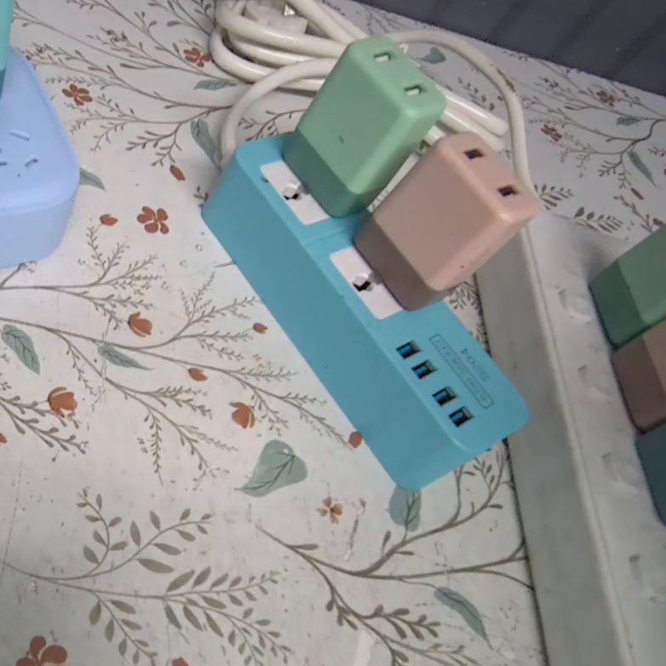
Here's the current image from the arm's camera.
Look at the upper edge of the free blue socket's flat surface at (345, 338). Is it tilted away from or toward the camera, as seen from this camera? toward the camera
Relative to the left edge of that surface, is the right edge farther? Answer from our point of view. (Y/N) N
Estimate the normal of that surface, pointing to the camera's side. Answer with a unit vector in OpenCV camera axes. x=-0.55, y=0.22, z=-0.81
